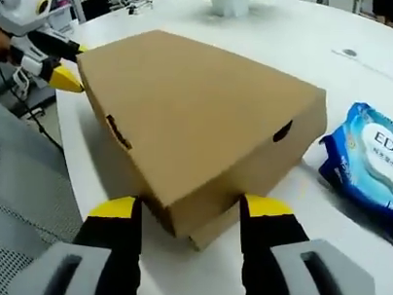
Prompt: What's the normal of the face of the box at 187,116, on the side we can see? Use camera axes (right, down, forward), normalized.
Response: x=-0.08, y=-0.70, z=-0.71

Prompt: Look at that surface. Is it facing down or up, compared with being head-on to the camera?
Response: Up.

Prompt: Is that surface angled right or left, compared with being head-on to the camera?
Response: Left.

